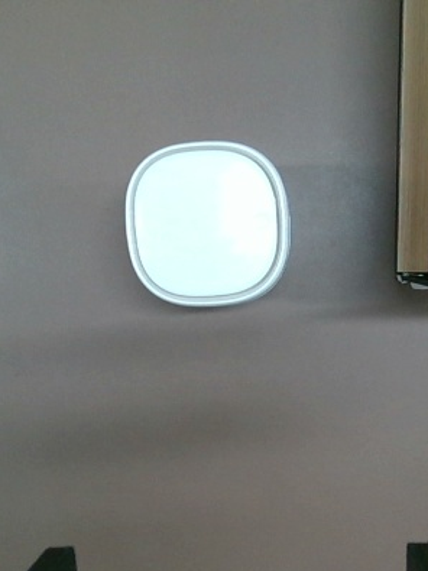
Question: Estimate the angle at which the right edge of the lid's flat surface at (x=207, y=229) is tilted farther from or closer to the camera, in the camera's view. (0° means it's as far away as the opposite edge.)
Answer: 5° closer.

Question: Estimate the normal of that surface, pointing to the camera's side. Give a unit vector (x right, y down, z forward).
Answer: x=-0.08, y=0.03, z=-1.00

